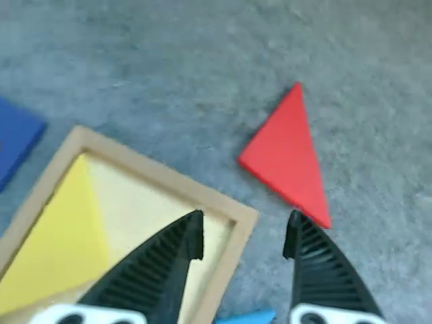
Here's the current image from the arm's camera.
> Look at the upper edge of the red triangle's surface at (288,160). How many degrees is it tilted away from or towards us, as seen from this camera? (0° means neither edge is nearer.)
16° away from us
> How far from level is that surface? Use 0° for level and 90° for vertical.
2°
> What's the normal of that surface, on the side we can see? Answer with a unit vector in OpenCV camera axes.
[0.07, -0.26, -0.96]
